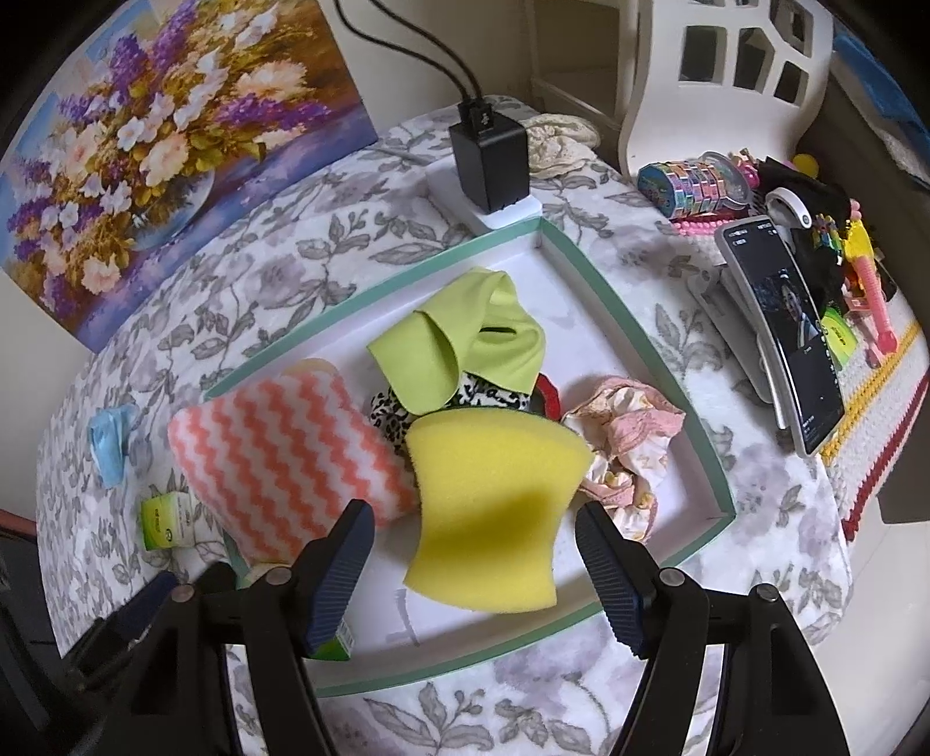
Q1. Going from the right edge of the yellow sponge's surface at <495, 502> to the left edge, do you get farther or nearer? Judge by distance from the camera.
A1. Farther

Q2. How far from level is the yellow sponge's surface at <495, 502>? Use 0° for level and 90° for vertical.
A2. 21 deg

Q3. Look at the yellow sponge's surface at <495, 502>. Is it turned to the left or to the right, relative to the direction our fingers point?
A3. Left

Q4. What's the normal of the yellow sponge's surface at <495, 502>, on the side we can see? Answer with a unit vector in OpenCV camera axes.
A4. [-0.22, -0.03, -0.98]

